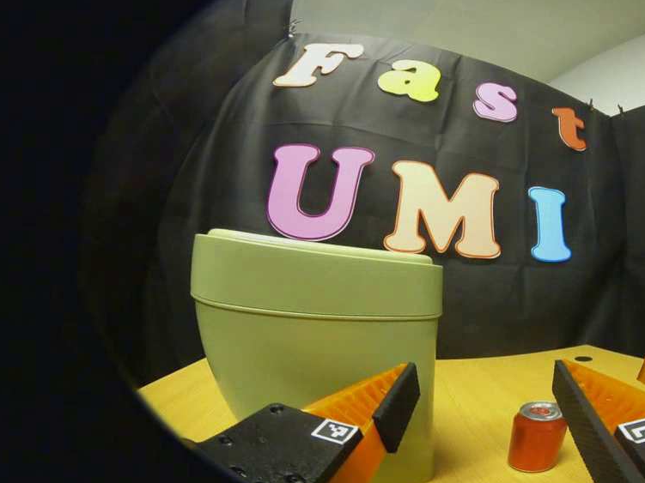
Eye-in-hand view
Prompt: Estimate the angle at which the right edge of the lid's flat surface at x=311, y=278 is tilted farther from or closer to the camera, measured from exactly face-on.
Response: closer by 5 deg

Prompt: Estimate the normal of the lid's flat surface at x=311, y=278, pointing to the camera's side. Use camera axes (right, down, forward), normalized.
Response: [-0.05, -0.07, -1.00]

